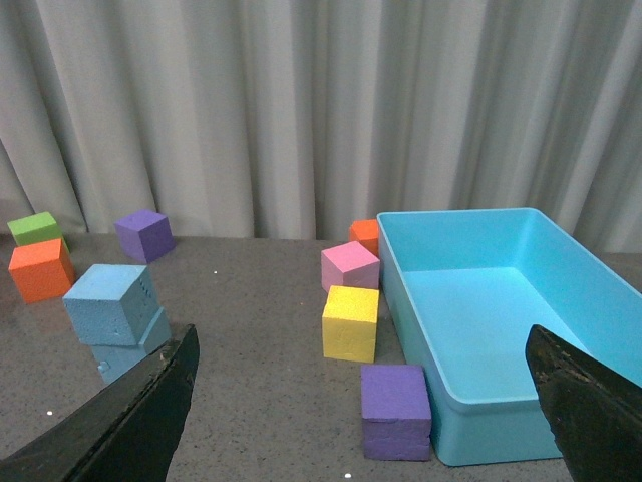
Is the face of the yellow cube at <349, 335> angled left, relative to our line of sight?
yep
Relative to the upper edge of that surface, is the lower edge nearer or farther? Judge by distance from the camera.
farther
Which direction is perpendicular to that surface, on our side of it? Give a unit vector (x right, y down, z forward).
x=-0.19, y=0.51, z=-0.84
